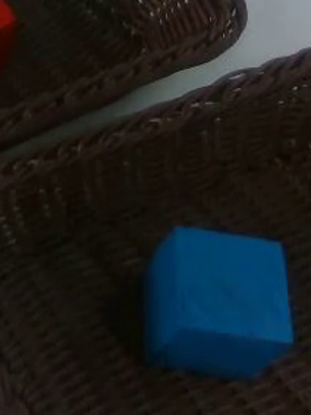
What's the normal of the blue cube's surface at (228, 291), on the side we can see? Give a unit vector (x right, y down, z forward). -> [0.29, -0.46, -0.84]
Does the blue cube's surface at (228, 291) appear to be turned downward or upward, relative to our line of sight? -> Up
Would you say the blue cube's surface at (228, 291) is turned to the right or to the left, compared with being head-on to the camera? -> Right
